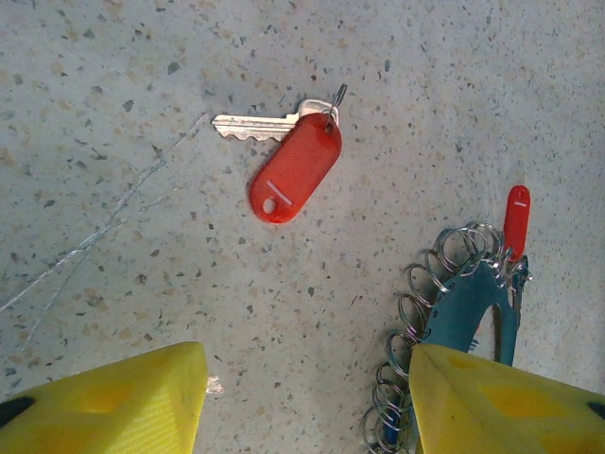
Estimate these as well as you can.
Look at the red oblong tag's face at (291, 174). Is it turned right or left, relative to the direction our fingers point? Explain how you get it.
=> Normal (right, down, forward): (0.48, 0.14, -0.86)
Fingers: (0.02, -0.46, 0.89)
Result: right
